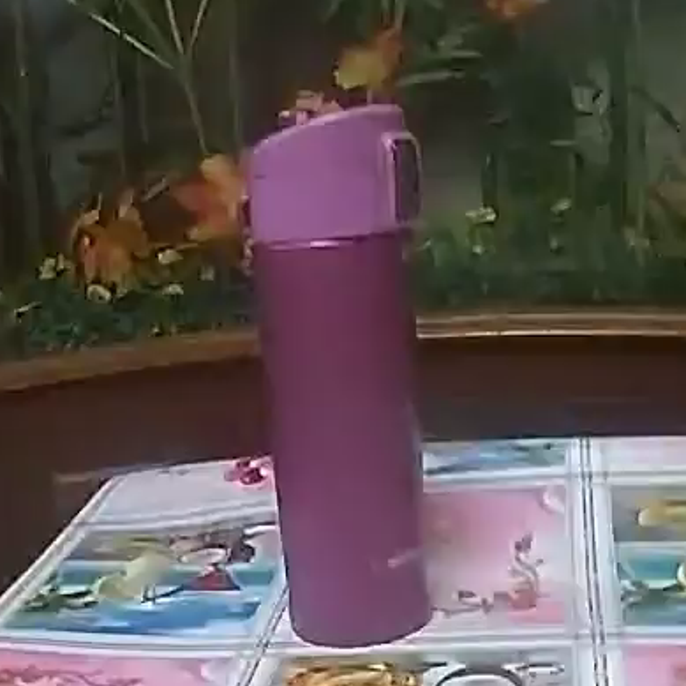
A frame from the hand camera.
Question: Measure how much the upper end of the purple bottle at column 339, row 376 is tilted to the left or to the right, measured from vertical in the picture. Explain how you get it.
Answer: Ends: upper column 326, row 106; lower column 359, row 648
Result: To the left by 4 degrees

